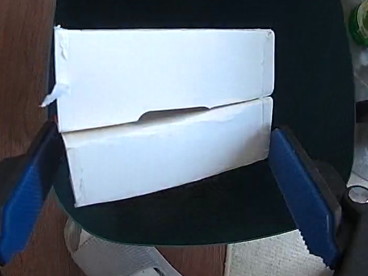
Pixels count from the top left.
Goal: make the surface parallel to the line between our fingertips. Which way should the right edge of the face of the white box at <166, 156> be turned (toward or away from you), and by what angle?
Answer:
turn it 21 degrees toward me
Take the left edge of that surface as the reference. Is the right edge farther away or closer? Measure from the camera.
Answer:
farther away
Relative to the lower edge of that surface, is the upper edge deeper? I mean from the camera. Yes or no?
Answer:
no
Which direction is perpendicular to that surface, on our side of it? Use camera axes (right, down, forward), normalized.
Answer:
x=0.42, y=0.30, z=-0.86
